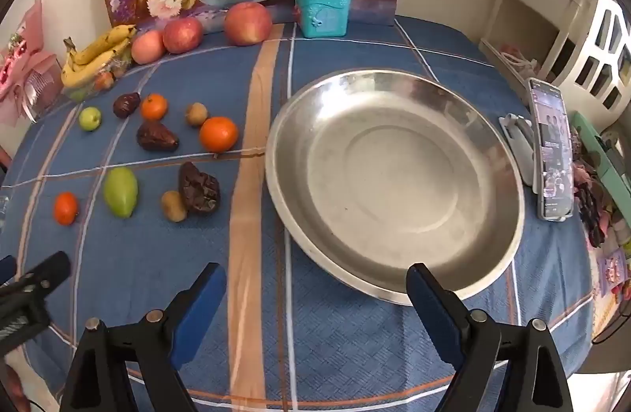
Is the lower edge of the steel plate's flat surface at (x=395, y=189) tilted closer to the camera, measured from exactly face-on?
yes

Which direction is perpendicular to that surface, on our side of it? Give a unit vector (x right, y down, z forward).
[0.00, -0.42, -0.91]

